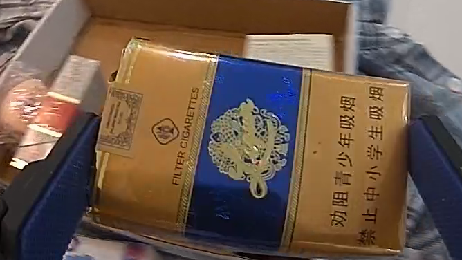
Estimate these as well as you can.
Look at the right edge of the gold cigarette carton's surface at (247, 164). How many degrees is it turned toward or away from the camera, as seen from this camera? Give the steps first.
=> Normal (right, down, forward): x=0.03, y=-0.19, z=-0.98
Result: away from the camera by 4°
